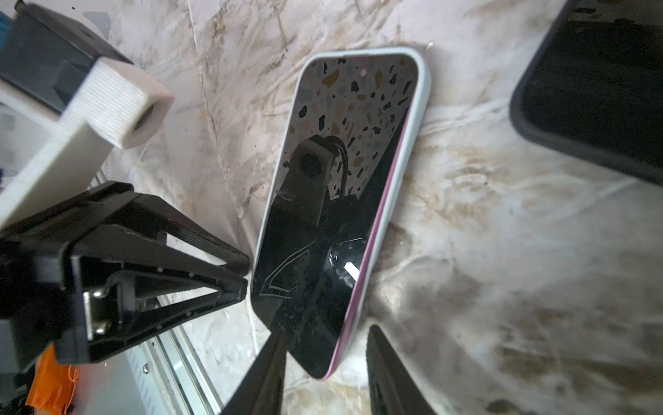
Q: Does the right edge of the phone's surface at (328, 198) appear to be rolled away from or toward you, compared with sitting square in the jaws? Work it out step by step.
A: Normal (right, down, forward): [-0.58, -0.06, -0.81]
Line between the fingertips: [1.00, 0.00, 0.03]
Result: Toward.
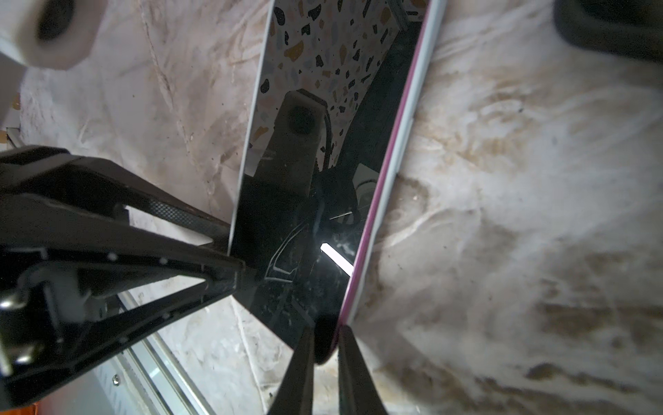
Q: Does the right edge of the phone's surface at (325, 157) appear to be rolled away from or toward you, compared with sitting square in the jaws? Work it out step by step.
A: Normal (right, down, forward): [-0.42, 0.04, -0.91]
Line between the fingertips: [1.00, 0.00, 0.03]
Result: Toward.
